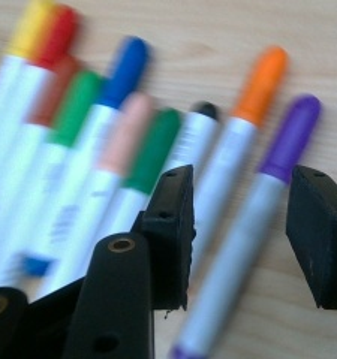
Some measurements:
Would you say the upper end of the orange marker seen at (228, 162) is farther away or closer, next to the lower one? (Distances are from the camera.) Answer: Farther away.
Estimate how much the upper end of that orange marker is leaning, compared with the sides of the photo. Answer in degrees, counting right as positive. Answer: 22
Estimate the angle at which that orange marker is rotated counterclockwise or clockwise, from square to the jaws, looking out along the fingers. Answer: 25 deg clockwise.
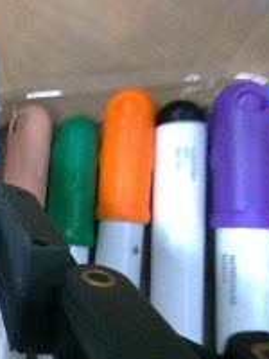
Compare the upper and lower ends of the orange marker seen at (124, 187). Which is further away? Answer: Upper.
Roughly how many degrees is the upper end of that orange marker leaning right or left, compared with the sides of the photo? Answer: 4 deg right.
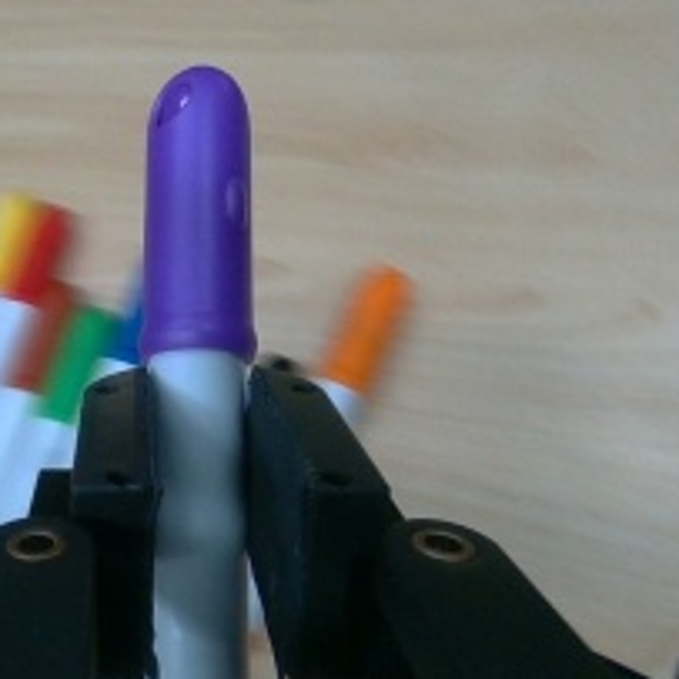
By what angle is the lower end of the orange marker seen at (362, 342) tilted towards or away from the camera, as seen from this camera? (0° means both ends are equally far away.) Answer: 26 deg towards.
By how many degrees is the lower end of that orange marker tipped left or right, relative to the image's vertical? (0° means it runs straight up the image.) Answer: 23 deg left.
